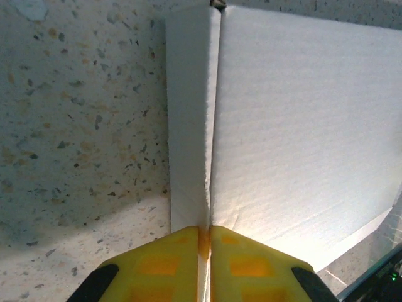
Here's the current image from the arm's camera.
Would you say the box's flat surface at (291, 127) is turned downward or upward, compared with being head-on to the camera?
Down
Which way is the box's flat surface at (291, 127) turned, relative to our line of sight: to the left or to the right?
Right
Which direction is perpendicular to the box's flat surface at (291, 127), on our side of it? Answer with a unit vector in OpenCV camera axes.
x=0.54, y=0.35, z=-0.77
